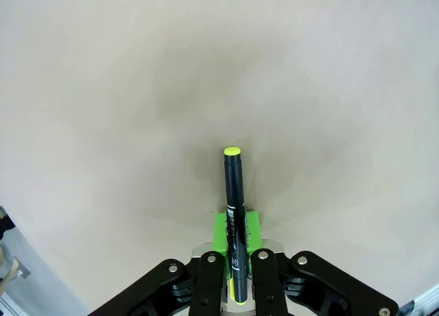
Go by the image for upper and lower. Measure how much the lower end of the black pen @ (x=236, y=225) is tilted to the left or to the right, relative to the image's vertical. Right by 4 degrees
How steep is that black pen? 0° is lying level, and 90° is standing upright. 17 degrees
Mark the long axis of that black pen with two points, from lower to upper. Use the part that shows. (x=241, y=303) and (x=231, y=147)
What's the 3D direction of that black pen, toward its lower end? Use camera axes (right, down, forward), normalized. (0.08, 1.00, 0.06)
